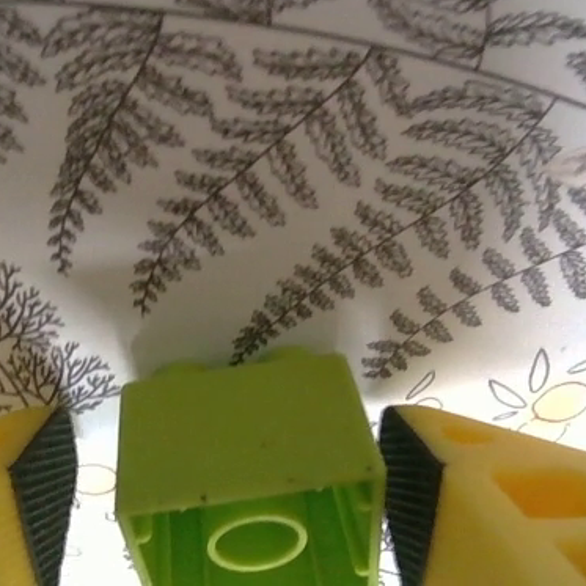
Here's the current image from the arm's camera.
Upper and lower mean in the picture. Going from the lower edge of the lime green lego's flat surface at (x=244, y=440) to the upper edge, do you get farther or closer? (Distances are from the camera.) farther
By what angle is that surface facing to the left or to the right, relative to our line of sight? 3° left
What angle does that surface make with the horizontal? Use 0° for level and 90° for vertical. 89°
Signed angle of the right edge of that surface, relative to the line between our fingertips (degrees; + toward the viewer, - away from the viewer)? 3
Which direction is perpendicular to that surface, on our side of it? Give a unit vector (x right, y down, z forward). (0.01, -0.75, -0.66)
